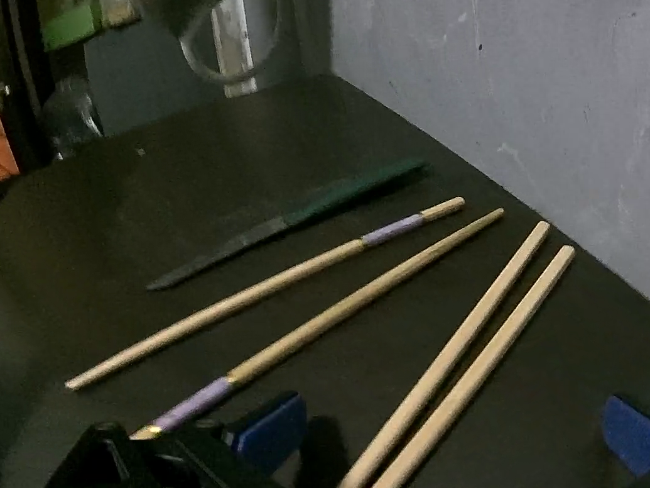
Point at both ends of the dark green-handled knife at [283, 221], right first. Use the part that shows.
[423, 159] and [148, 293]
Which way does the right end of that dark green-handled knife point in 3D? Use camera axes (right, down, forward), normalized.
x=0.86, y=-0.43, z=0.27
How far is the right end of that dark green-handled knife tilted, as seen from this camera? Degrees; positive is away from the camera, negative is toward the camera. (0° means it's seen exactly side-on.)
13
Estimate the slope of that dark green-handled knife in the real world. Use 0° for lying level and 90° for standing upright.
1°
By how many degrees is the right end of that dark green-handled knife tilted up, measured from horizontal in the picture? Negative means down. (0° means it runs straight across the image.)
26
